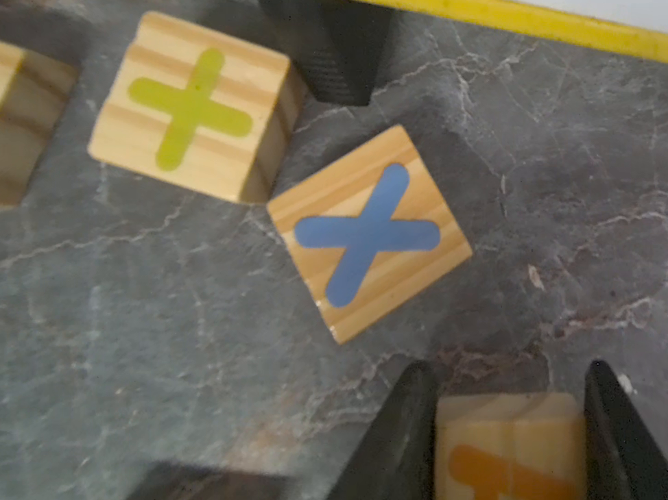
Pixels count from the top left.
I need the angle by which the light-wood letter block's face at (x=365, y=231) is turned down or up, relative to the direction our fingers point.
Up by 35 degrees.
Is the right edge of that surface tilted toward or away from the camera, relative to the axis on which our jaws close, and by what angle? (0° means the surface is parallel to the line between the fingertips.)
Away by 7 degrees.
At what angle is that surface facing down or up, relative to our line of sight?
Down by 2 degrees.
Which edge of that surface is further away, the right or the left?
Left.
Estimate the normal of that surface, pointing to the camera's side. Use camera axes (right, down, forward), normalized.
x=-0.25, y=0.06, z=-0.97
